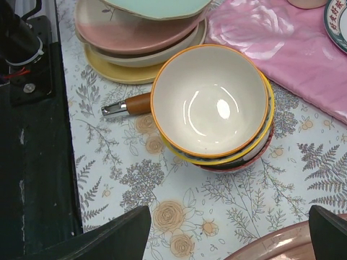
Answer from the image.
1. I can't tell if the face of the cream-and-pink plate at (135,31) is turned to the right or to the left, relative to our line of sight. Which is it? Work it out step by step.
Normal (right, down, forward): (-0.26, -0.56, -0.79)
Result: left
